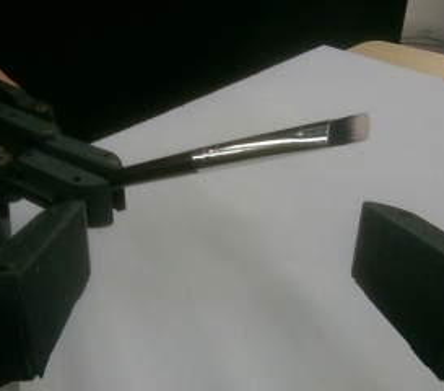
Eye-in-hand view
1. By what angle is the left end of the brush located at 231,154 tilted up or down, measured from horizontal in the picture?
Down by 11 degrees
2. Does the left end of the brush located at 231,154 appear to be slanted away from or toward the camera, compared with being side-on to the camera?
Away
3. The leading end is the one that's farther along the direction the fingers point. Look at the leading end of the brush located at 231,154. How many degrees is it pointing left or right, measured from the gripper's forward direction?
Left by 54 degrees
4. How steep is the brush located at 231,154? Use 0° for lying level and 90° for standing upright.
17 degrees
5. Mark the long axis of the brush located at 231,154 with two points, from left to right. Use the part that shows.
106,179 and 370,127
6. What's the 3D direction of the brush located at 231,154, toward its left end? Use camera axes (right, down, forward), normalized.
(-0.84, 0.10, 0.54)
